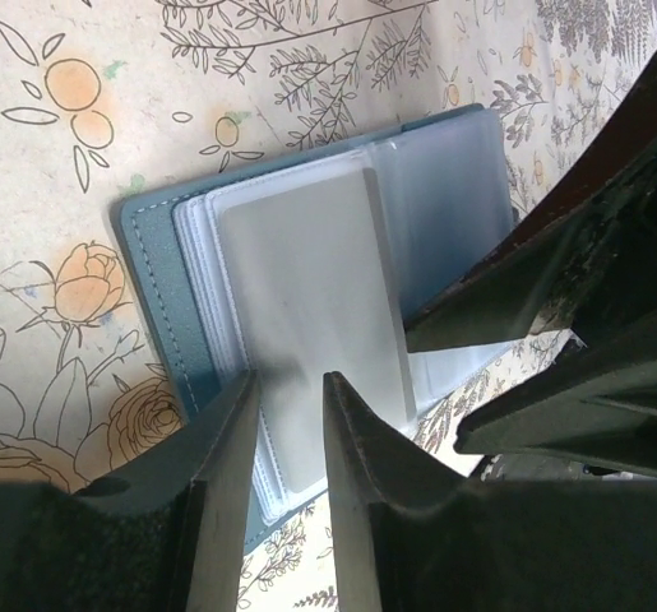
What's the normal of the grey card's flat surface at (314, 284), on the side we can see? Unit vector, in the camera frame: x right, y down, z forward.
(0.73, -0.02, -0.68)
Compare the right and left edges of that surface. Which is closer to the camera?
The left edge
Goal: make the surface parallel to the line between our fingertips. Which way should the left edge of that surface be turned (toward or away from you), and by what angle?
Turn it away from me by 44 deg
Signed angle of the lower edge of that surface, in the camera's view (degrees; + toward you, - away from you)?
4
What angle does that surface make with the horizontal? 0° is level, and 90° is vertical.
3 deg
